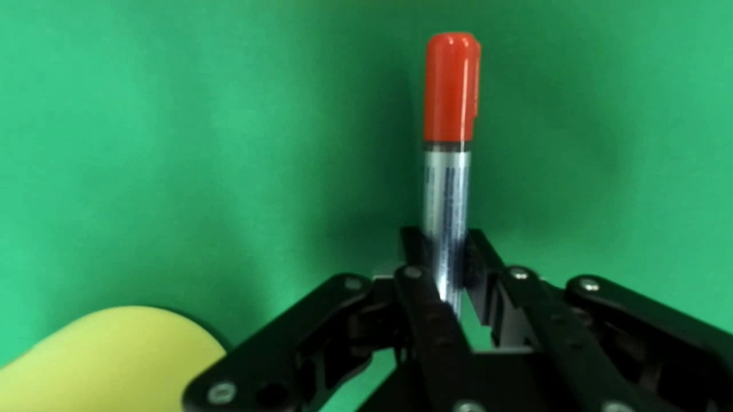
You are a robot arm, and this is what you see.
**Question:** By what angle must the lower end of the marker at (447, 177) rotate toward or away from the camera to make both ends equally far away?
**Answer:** turn it toward the camera by 10°

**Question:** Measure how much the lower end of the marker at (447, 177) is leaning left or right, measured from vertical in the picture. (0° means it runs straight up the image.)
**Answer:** left by 2°

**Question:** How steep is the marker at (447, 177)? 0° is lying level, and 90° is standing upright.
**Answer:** 3°

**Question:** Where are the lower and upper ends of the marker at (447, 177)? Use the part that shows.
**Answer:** (442, 314) and (453, 32)

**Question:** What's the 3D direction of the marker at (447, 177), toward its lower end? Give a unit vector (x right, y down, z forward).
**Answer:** (0.00, 0.97, 0.22)

